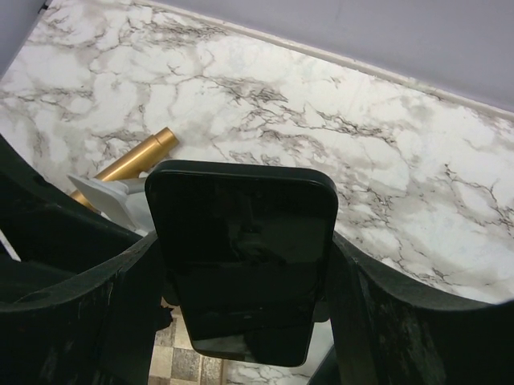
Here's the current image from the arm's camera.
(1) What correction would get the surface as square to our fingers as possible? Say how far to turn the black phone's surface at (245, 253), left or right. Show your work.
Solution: Normal (right, down, forward): [-0.12, 0.57, -0.82]
Fingers: [0.00, -0.76, 0.65]
Result: Turn it 7° right.
